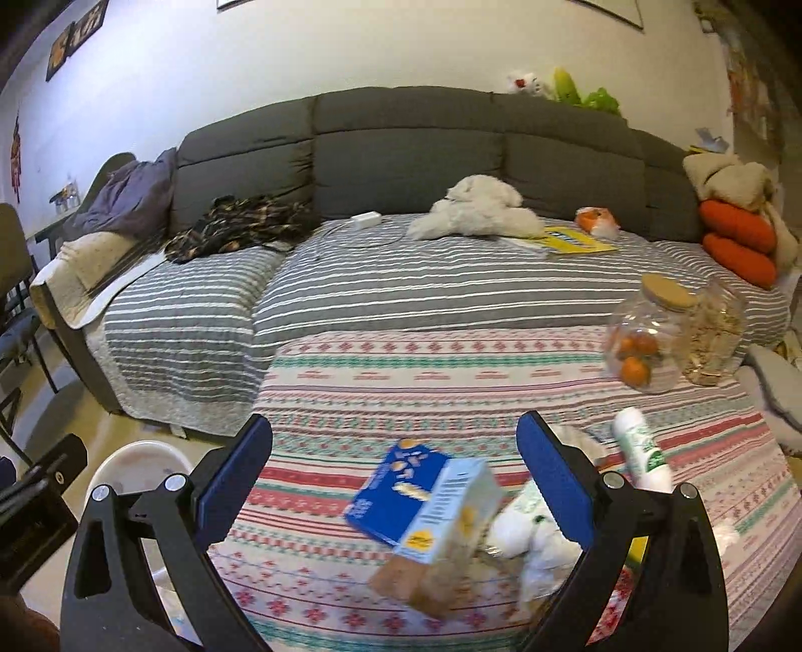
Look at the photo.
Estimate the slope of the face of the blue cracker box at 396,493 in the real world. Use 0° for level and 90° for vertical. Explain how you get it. Normal (right, down, forward): [-0.01, -0.83, -0.56]
Up: [-0.03, -0.83, -0.56]
Result: 1°
